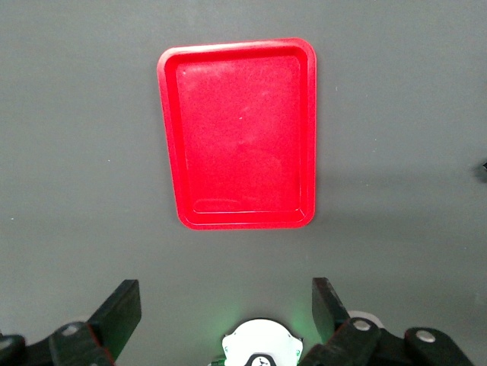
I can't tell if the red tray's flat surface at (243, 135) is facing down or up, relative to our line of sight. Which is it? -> down
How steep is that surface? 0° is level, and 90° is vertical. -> 0 degrees
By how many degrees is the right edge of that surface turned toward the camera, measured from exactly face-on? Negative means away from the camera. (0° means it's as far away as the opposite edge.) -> 5
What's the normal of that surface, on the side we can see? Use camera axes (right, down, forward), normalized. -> x=-0.08, y=0.31, z=-0.95
